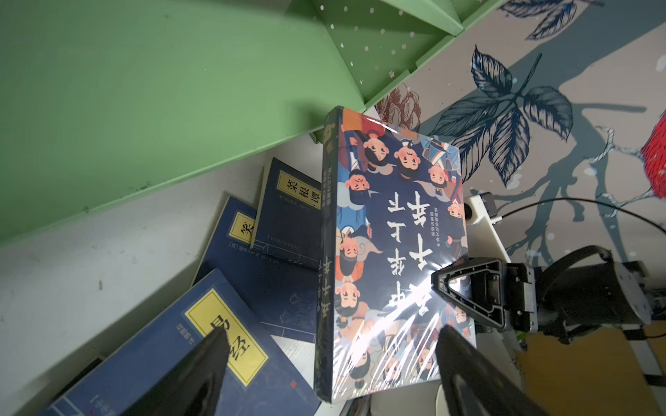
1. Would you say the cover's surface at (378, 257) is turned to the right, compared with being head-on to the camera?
yes
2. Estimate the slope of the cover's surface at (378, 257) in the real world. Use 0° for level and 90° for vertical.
18 deg
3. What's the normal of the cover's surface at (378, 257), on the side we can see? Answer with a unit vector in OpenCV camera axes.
(0.44, -0.21, -0.87)
